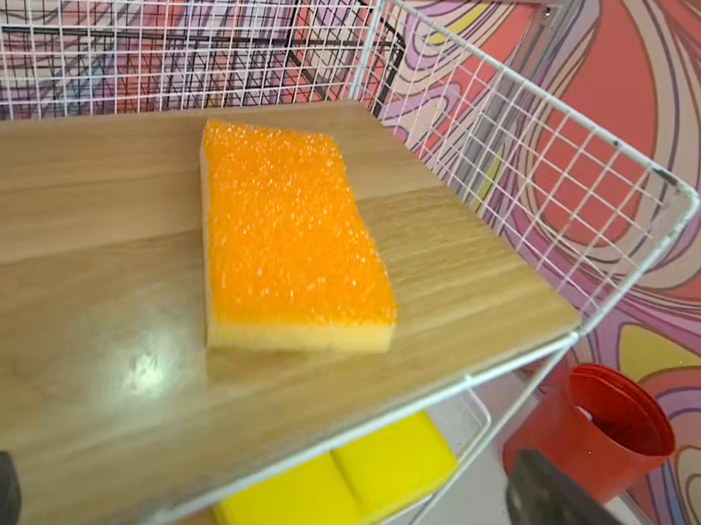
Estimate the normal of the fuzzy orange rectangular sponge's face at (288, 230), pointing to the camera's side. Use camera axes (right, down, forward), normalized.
(0.31, -0.69, -0.66)

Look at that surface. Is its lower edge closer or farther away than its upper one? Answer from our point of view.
closer

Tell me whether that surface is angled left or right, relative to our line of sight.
right

